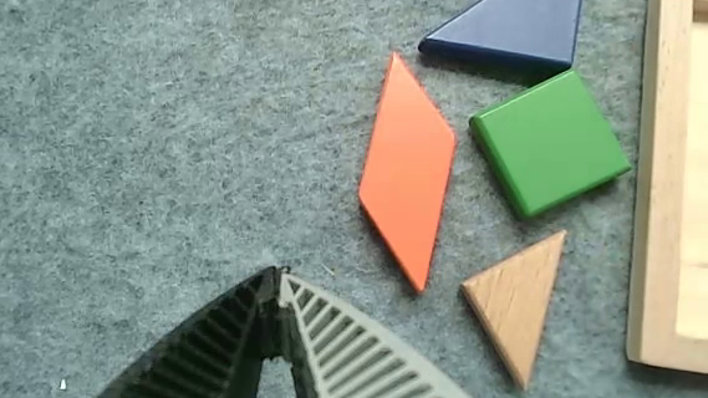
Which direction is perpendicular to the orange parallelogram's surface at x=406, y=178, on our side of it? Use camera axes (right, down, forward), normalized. [-0.01, -0.15, -0.99]
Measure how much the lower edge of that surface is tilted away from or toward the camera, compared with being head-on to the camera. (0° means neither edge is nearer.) 11 deg toward
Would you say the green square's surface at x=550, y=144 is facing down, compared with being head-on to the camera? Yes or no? no
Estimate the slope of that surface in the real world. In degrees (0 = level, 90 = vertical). 0 deg
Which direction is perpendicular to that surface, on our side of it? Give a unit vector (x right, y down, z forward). [0.01, -0.16, -0.99]
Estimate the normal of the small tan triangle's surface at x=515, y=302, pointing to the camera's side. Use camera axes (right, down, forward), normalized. [0.01, -0.16, -0.99]
